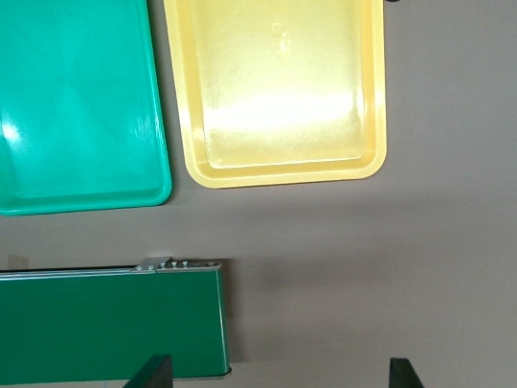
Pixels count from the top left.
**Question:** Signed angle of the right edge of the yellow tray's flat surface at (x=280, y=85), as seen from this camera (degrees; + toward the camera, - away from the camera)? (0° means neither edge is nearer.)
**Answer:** 3

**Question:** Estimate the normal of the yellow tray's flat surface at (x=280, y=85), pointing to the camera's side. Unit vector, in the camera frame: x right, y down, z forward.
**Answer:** (-0.11, 0.12, -0.99)

